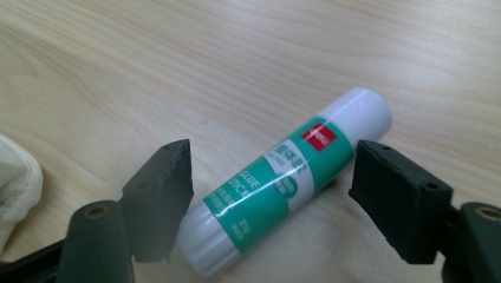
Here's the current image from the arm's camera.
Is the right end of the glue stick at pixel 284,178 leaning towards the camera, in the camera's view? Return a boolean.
false

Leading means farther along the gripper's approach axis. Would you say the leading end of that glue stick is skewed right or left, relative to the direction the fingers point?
right

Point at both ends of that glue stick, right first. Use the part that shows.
379,95 and 189,261

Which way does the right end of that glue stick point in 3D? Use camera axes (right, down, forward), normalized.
[0.76, -0.61, 0.24]

